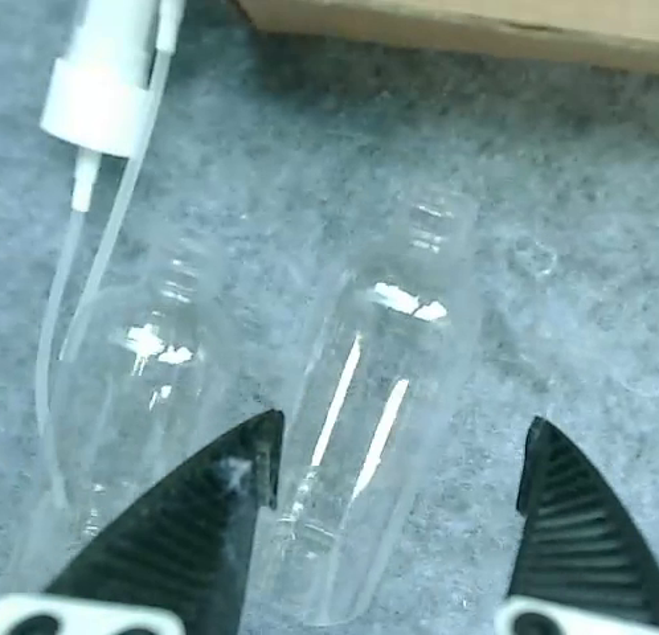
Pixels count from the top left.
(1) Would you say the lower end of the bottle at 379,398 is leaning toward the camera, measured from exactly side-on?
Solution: no
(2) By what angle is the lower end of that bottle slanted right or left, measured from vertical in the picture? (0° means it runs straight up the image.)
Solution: 19 degrees left
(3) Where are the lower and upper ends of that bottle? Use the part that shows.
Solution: 301,622 and 452,192
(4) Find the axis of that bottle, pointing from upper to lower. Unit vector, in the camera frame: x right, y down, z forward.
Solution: [-0.29, 0.92, 0.28]
